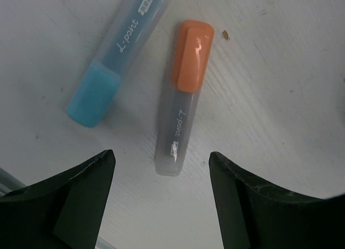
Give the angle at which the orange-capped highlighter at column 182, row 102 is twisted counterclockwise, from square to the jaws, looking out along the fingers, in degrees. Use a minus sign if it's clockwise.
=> -11
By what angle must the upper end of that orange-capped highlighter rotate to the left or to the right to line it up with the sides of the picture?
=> turn it 12° left
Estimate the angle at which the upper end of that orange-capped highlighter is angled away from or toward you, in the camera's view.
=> 21° toward
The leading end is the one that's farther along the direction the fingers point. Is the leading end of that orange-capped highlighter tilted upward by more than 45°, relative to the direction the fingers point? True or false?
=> true
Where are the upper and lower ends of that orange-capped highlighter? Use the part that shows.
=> column 199, row 21 and column 166, row 175
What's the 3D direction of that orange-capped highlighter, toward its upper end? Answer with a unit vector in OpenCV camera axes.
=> x=0.19, y=-0.89, z=-0.42
